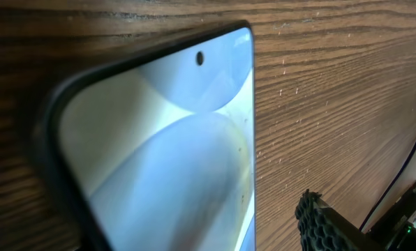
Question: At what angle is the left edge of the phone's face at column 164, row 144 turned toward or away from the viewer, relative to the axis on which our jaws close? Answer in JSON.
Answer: {"direction": "toward", "degrees": 38}

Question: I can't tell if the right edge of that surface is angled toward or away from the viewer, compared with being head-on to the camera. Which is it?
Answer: away

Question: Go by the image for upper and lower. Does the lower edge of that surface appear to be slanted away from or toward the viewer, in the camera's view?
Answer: away

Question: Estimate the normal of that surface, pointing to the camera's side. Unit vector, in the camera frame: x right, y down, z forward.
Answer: [0.56, 0.29, -0.77]

